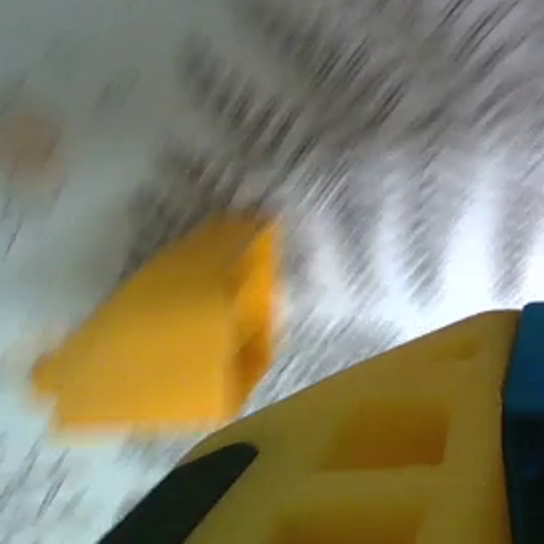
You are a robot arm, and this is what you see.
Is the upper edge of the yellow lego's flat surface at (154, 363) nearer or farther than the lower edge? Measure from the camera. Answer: nearer
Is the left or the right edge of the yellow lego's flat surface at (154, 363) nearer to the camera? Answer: right
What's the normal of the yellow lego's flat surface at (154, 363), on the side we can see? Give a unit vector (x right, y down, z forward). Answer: x=-0.26, y=0.26, z=-0.93
